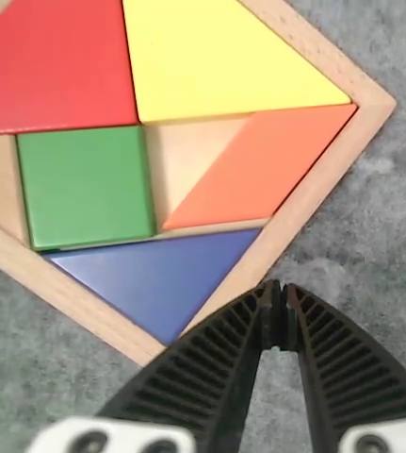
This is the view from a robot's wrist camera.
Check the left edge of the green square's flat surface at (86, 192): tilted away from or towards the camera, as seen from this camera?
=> away from the camera
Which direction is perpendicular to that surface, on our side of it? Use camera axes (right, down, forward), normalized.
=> (-0.10, 0.02, -0.99)
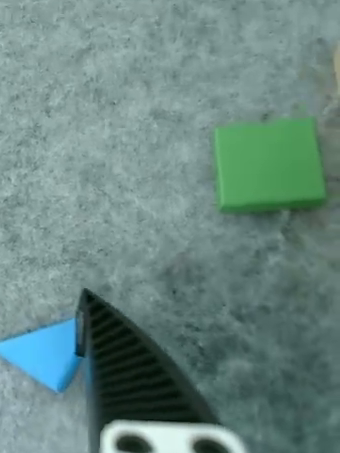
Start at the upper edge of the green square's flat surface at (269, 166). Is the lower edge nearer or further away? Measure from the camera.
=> nearer
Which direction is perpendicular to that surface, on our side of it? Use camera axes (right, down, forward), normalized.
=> (-0.02, -0.32, -0.95)
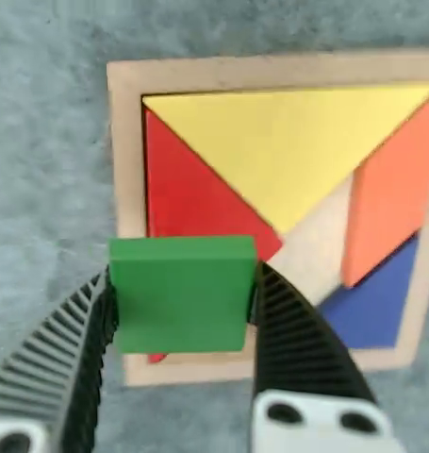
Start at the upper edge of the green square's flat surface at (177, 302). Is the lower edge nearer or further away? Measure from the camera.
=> further away
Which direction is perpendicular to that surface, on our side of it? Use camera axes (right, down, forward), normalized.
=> (0.08, 0.55, -0.83)
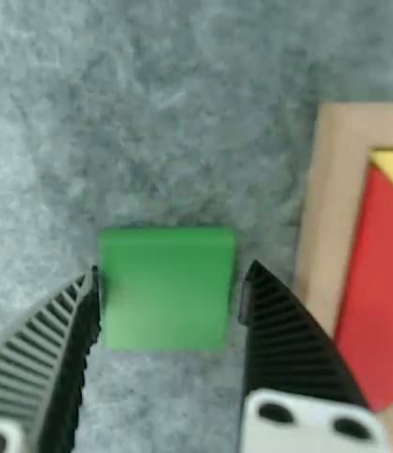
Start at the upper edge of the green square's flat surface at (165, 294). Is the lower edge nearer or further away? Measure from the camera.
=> further away
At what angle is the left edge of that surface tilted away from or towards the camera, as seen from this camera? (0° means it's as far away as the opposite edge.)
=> 4° towards the camera
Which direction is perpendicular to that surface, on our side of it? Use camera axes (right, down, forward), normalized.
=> (0.12, 0.40, -0.91)
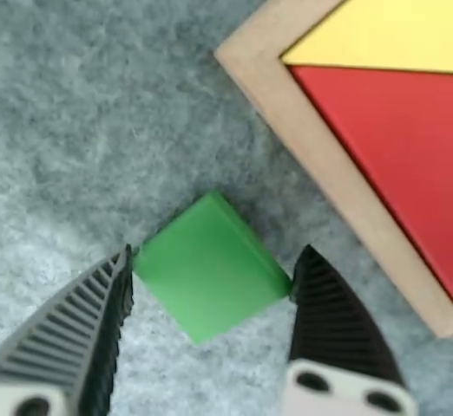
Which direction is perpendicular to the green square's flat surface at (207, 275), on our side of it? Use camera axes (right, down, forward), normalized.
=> (0.01, 0.45, -0.89)
